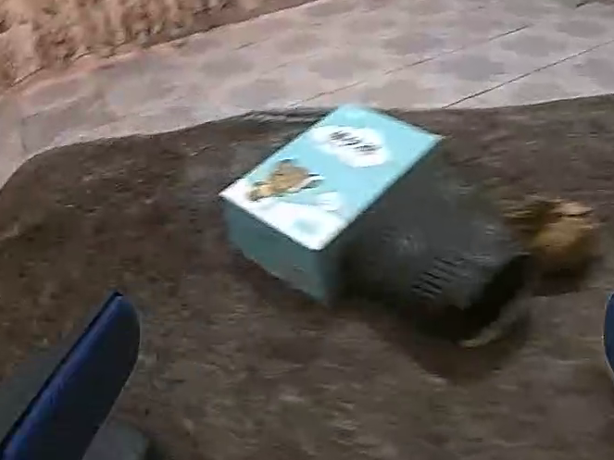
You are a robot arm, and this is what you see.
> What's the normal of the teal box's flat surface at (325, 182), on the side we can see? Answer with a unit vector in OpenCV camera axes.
(-0.13, -0.69, -0.71)
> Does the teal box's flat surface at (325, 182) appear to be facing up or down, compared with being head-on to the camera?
Up.
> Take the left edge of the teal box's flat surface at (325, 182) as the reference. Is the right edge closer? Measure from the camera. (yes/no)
Yes.
